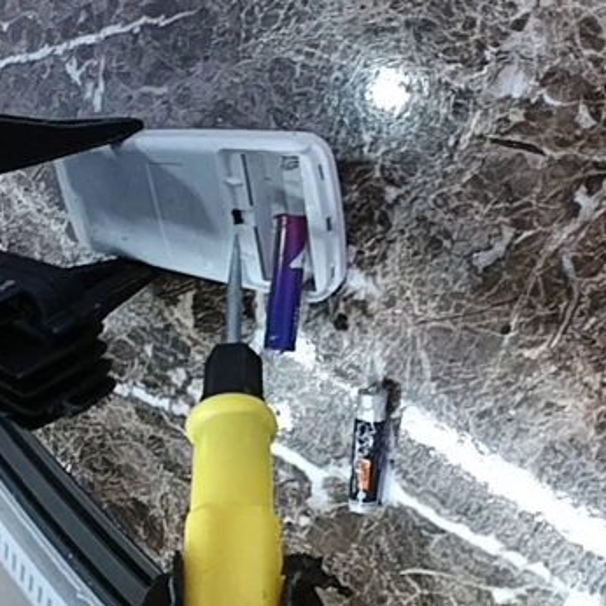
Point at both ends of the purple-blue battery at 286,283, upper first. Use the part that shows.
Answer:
295,215 and 277,351
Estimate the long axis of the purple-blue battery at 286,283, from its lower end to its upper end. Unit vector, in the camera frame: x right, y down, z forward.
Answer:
x=0.13, y=-0.99, z=0.01
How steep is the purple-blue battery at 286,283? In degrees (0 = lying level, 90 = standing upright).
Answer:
8°
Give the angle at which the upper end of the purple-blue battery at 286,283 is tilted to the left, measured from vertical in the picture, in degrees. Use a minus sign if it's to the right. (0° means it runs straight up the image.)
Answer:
-7
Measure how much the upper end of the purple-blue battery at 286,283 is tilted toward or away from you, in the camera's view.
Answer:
2° away
